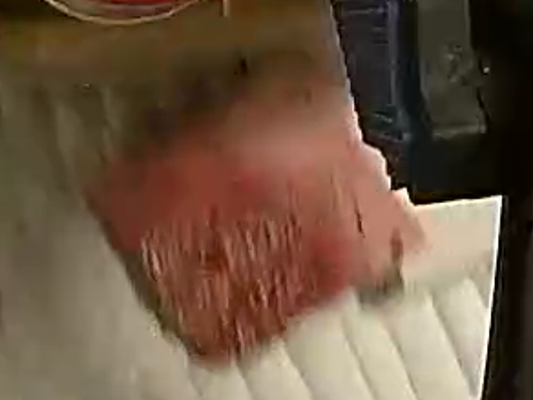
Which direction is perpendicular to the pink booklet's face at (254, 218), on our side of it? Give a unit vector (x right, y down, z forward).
x=-0.09, y=0.04, z=-1.00
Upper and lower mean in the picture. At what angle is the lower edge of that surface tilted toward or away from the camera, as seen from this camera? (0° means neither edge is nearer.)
away by 3°
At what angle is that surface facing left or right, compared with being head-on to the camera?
left by 5°
